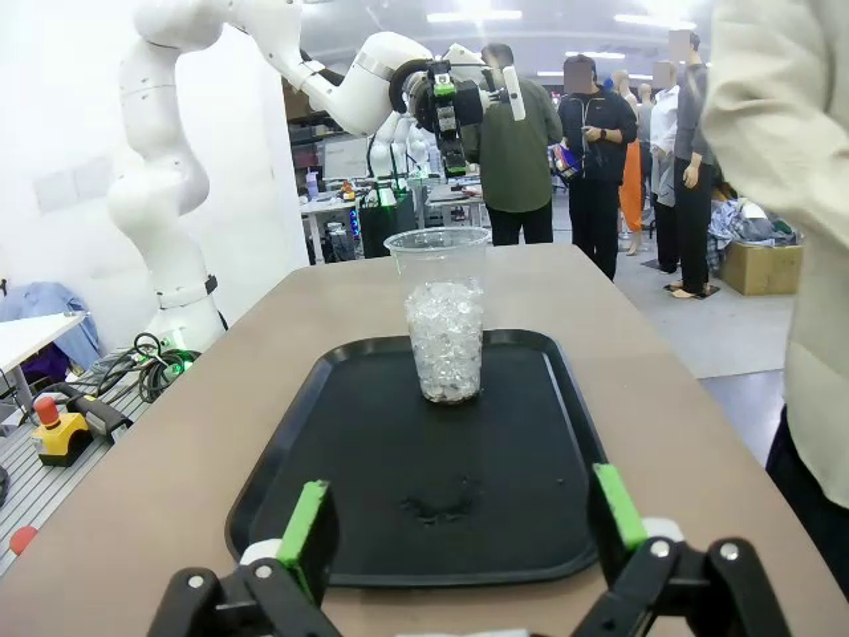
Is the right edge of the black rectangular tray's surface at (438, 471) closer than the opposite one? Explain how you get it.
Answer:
Normal (right, down, forward): [-0.14, -0.92, -0.36]
Result: yep
